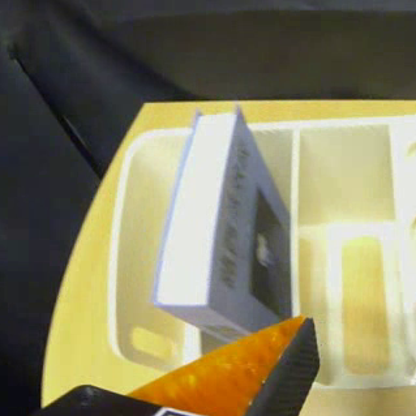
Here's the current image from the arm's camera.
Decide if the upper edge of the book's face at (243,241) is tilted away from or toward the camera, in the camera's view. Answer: Away from the camera
